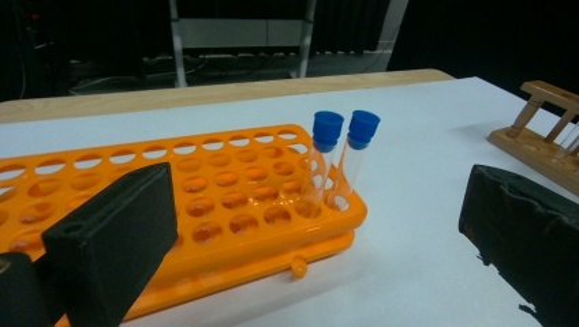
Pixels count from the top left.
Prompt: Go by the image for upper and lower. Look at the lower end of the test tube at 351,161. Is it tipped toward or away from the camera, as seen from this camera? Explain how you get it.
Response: Ends: lower 335,209; upper 367,111
Axis, upper to lower (right, down, forward): x=-0.11, y=0.75, z=0.65
Result: Away.

